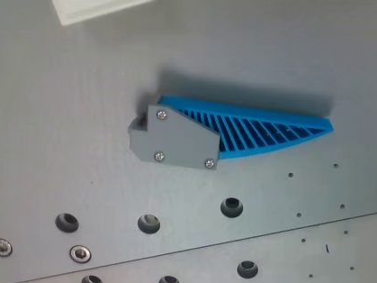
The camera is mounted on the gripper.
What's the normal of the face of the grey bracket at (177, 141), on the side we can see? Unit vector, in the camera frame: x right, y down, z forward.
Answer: x=-0.10, y=0.30, z=-0.95
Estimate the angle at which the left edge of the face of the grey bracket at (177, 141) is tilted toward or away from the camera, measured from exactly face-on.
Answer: 7 deg away from the camera
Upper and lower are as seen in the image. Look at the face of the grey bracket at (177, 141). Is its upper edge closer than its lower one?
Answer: yep
